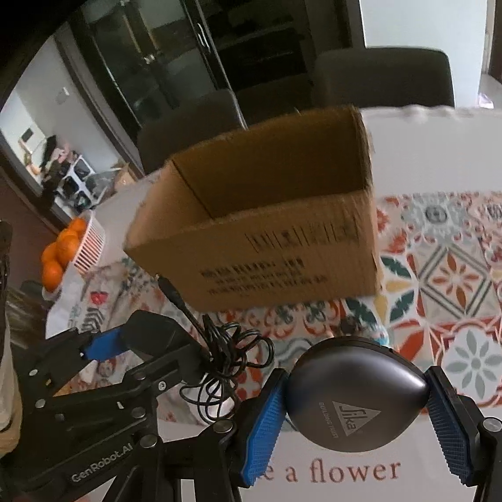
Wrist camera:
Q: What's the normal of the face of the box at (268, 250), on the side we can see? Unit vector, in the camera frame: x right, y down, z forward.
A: (-0.15, 0.82, -0.56)
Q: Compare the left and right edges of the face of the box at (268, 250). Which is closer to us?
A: right
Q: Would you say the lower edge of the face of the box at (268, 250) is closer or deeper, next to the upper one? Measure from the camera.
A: deeper
